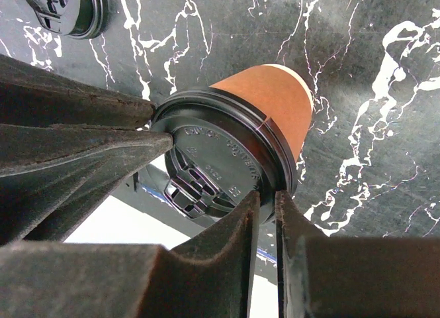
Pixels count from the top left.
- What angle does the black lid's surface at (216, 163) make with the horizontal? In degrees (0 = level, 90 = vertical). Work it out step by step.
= Normal (right, down, forward): x=-0.50, y=0.55, z=-0.66
Up: x=-0.51, y=0.56, z=-0.66
Result: 1 deg.
